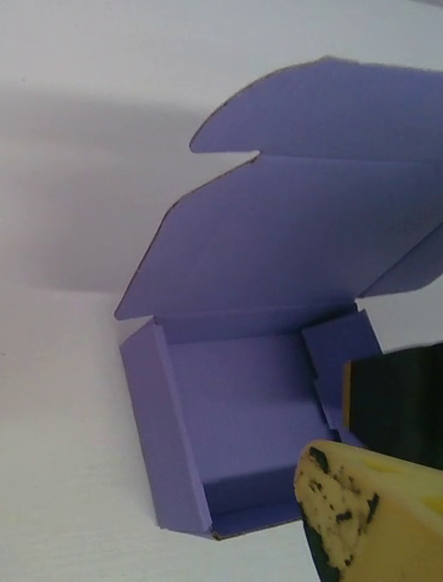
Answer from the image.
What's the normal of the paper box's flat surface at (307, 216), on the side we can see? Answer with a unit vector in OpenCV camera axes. (0.35, 0.83, -0.44)
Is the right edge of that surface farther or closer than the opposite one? farther
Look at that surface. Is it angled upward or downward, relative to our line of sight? down
